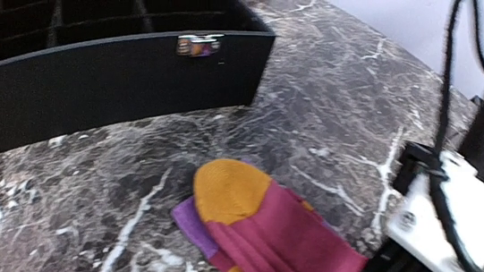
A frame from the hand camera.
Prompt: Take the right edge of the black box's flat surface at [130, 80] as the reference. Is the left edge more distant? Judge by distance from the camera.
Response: no

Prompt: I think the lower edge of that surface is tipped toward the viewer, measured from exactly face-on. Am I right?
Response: no

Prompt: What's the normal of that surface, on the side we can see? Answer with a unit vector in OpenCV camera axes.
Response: [0.38, 0.72, -0.58]

